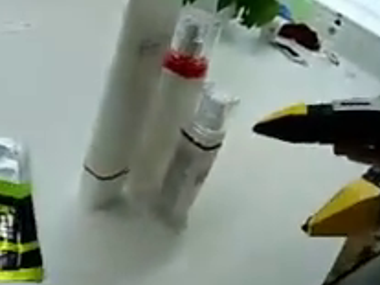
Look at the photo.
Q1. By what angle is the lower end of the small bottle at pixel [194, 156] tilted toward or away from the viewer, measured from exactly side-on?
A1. 29 deg away from the viewer

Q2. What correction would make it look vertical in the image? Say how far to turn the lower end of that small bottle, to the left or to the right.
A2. turn it 24 deg to the right

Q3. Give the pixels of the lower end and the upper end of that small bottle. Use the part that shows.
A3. [164, 220] and [222, 90]

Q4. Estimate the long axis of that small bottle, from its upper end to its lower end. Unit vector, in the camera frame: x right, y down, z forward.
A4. (-0.36, 0.82, 0.45)

